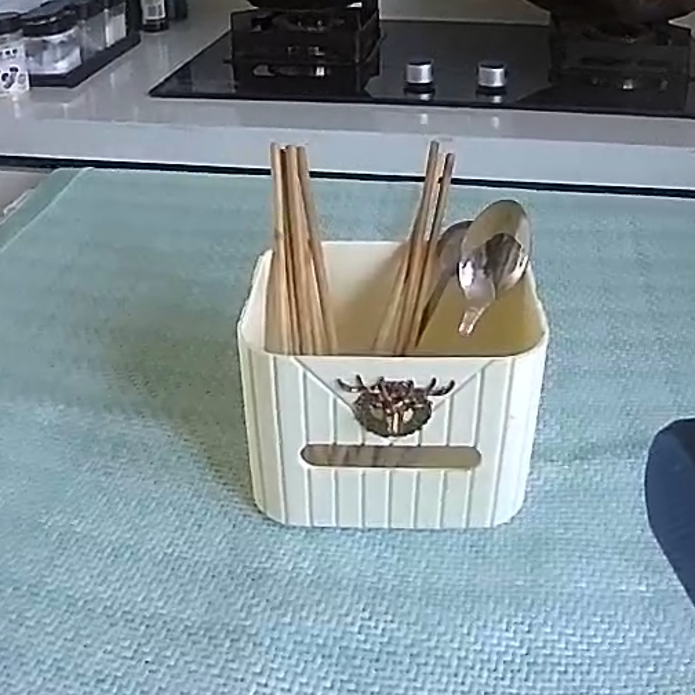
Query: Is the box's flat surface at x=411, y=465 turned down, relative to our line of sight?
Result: Yes
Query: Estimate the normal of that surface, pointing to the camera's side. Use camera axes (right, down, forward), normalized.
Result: x=-0.05, y=0.57, z=-0.82
